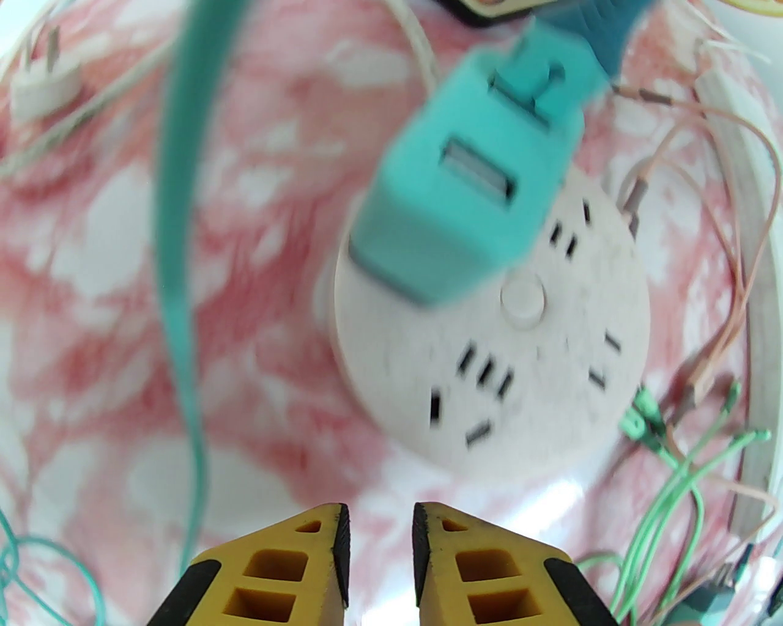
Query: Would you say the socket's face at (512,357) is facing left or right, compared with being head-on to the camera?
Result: Right.
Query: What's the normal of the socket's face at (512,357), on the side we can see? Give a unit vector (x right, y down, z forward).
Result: x=0.17, y=-0.13, z=-0.98
